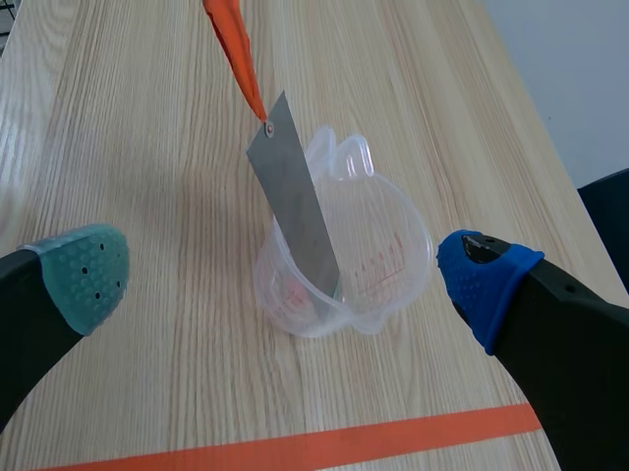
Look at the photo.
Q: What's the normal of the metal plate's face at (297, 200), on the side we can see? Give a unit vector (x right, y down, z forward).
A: x=0.93, y=0.11, z=-0.36
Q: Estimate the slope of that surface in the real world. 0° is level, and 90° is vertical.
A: 54°
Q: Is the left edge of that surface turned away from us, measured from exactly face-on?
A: no
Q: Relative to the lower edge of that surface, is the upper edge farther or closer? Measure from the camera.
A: closer
